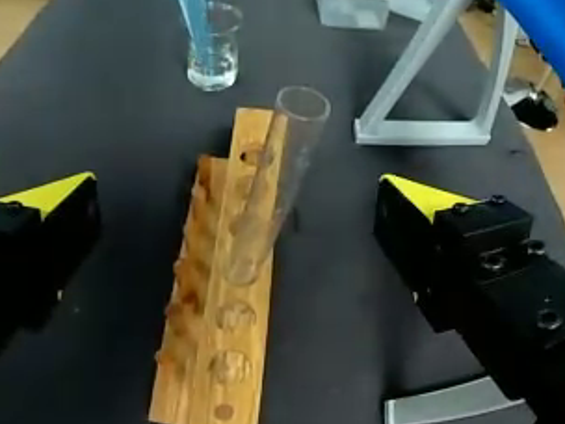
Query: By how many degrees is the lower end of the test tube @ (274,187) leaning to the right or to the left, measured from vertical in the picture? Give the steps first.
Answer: Ends: lower (236,284); upper (308,87)
Result: to the left by 20 deg
